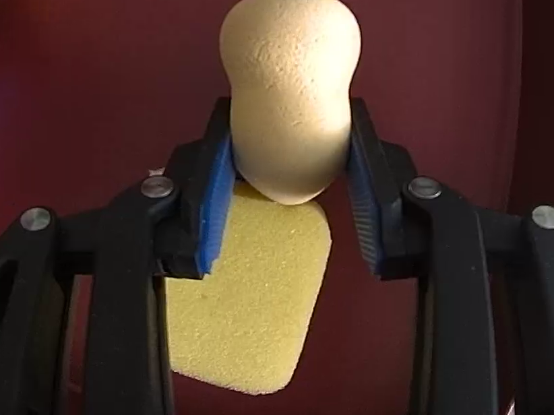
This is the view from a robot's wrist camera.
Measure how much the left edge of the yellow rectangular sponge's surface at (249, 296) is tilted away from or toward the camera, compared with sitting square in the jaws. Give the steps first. Normal (right, down, forward): x=-0.08, y=0.19, z=-0.98
Line between the fingertips: x=1.00, y=0.01, z=-0.02
Result: Away from the camera by 3 degrees
